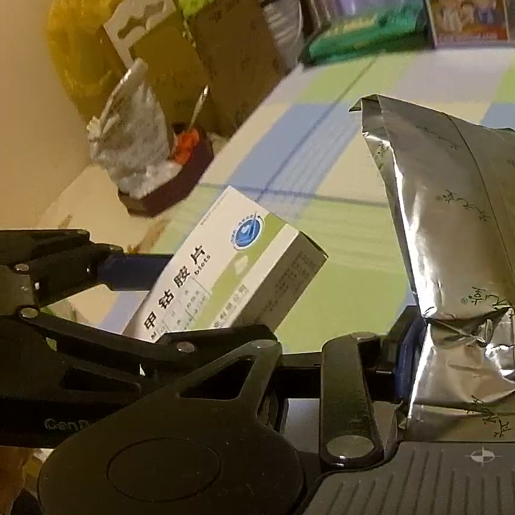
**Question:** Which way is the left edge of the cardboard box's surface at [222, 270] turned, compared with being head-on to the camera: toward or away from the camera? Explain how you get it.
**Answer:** Normal (right, down, forward): x=-0.61, y=-0.47, z=-0.64
Result: away

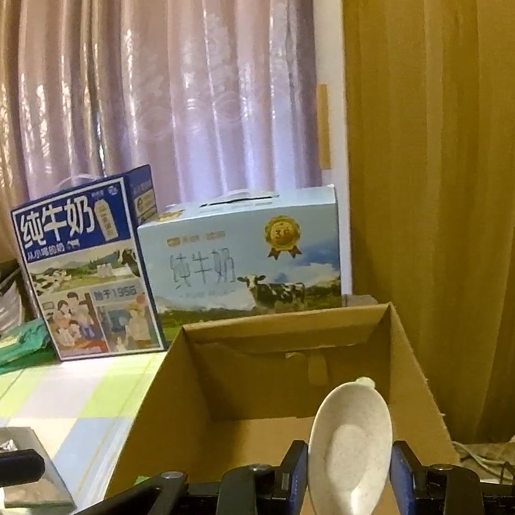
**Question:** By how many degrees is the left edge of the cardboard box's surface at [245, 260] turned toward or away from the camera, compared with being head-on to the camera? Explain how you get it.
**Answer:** Normal (right, down, forward): x=-0.14, y=0.32, z=-0.94
Result: 10 degrees away

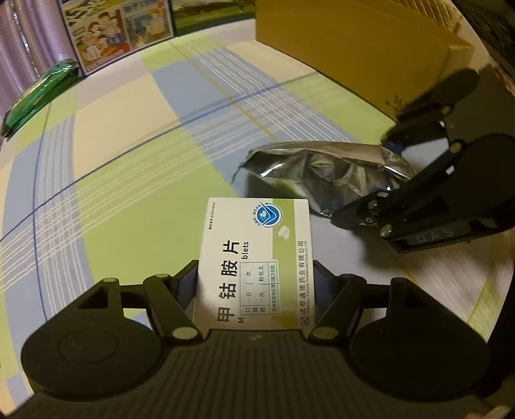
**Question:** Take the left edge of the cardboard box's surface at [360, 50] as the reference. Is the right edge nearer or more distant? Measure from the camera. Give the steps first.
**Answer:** Normal (right, down, forward): x=-0.80, y=0.53, z=-0.26
Result: nearer

